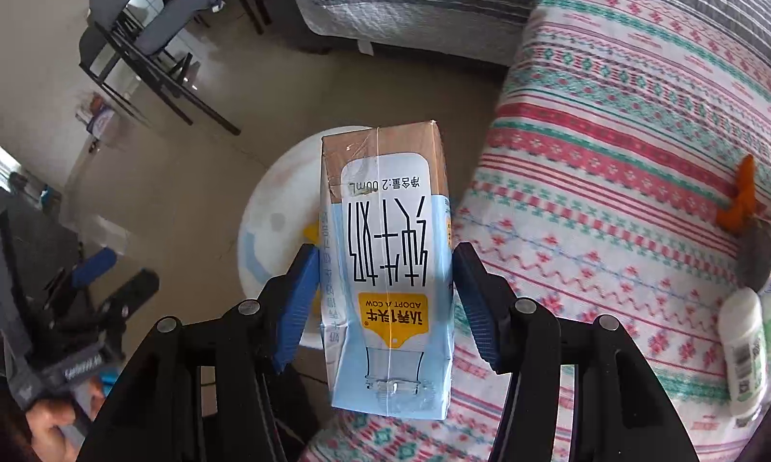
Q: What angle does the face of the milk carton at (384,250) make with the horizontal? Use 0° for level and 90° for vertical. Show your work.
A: Normal (right, down, forward): (-0.26, 0.05, -0.96)
Up: (-0.30, -0.27, -0.91)
Result: 19°
